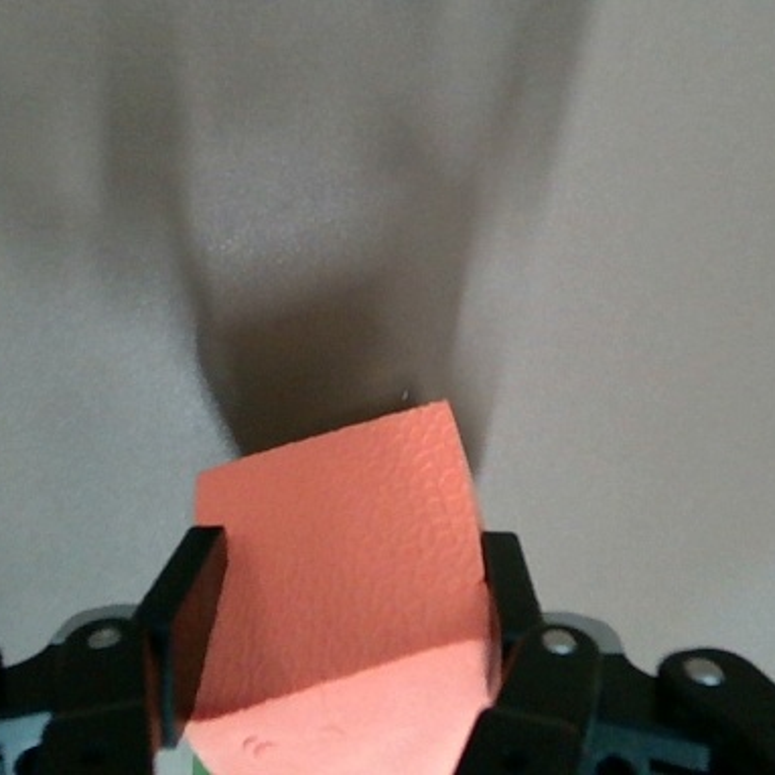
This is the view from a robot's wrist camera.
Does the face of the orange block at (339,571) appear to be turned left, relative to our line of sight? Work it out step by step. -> Normal (right, down, forward): x=-0.24, y=-0.65, z=-0.72
Result: Yes
